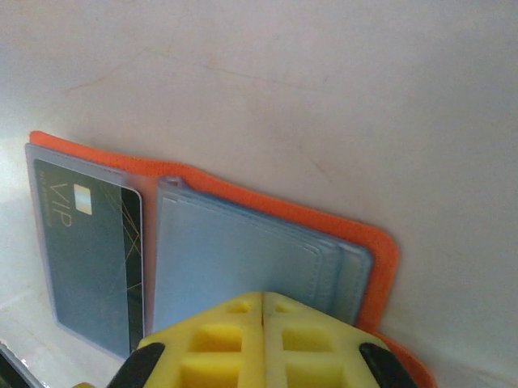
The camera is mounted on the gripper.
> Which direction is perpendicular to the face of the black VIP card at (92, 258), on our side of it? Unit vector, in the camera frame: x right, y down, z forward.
[-0.44, 0.28, -0.85]
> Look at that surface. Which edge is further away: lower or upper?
lower
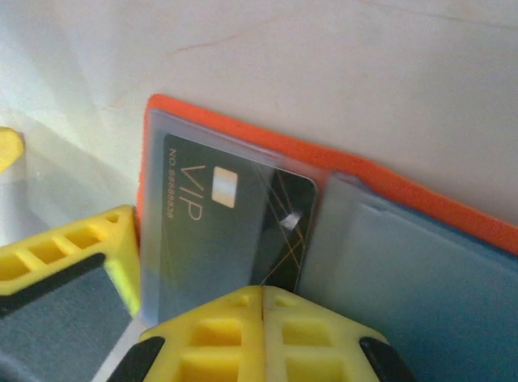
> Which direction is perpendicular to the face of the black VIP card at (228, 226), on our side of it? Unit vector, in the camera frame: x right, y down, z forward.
[-0.53, 0.19, -0.82]
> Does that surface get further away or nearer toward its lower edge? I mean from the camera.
further away
